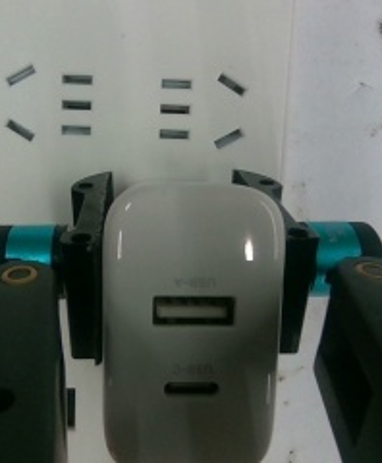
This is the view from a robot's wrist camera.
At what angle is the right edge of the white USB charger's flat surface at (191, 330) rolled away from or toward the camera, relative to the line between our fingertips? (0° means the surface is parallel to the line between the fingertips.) 1° toward.
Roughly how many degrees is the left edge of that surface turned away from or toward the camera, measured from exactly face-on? 7° toward.
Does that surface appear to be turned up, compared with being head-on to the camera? Nope.
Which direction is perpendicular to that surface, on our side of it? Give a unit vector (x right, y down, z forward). x=0.11, y=0.12, z=-0.99
